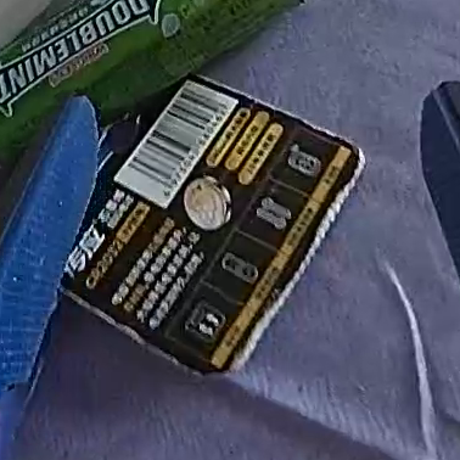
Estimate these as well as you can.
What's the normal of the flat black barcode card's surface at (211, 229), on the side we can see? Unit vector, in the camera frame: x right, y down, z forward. (-0.23, -0.26, -0.94)
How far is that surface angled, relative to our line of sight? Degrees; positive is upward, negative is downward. 16
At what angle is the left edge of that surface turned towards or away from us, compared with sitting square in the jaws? 12° away from us.
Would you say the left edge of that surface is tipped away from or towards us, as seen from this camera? Away from us.
